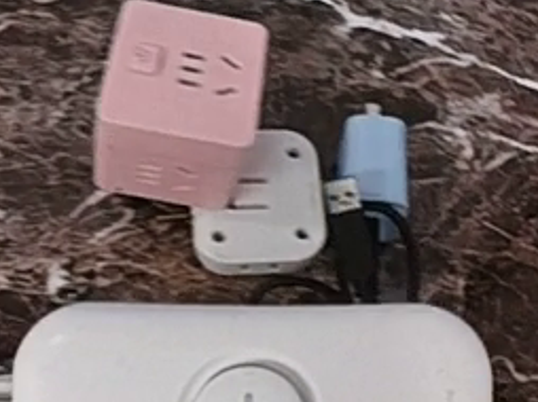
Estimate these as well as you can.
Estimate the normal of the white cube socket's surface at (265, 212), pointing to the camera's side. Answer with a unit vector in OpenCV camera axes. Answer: (0.09, -0.42, -0.90)
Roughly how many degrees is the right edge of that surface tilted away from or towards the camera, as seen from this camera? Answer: 5° away
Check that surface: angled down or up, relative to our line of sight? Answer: up
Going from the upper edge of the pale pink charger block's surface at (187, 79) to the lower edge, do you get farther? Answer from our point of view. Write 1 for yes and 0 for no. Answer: 0
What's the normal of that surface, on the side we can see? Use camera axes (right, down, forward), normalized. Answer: (0.22, -0.40, -0.89)
